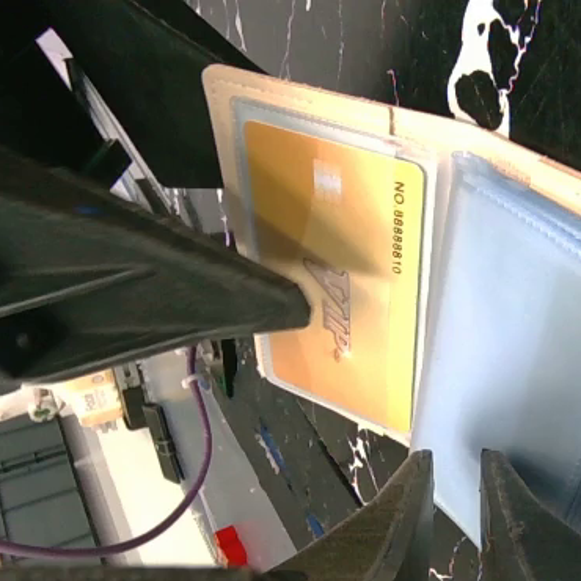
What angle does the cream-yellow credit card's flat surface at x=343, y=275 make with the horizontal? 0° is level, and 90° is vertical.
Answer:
27 degrees
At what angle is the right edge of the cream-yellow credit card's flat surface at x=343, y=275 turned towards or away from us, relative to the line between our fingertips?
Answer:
27 degrees towards us
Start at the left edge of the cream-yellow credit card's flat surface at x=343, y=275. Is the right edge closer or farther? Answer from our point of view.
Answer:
closer
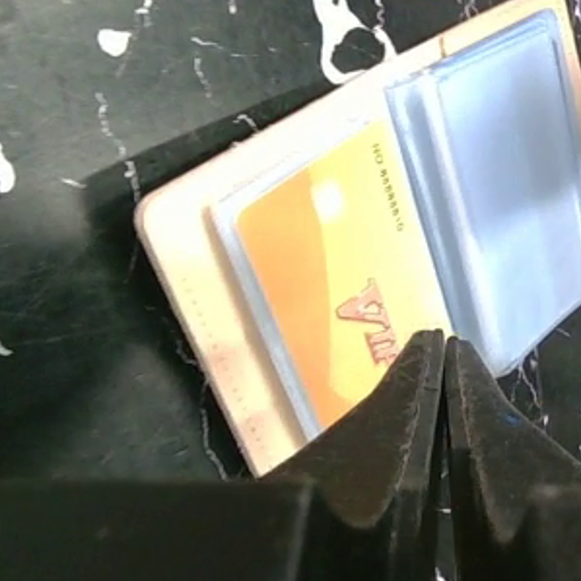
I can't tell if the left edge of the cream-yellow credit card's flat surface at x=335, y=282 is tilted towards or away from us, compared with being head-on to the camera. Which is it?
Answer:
towards us
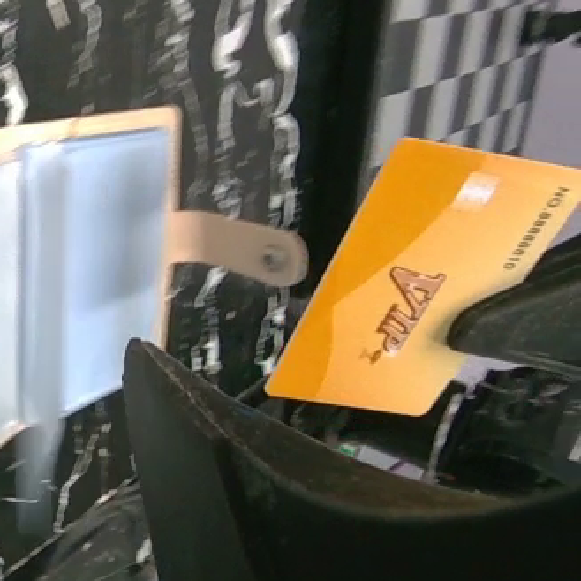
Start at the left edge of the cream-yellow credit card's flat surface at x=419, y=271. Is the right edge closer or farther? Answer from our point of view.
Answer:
farther
